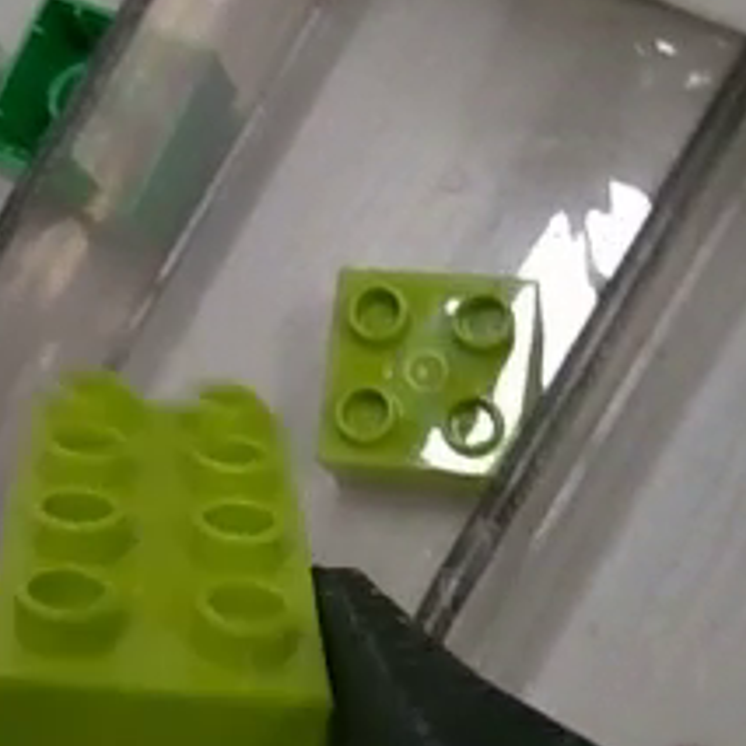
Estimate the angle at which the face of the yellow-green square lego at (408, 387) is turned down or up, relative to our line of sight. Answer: up by 12 degrees
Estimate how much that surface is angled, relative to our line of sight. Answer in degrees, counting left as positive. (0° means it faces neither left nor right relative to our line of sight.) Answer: 7
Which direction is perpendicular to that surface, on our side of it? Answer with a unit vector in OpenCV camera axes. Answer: x=-0.14, y=-0.22, z=-0.97
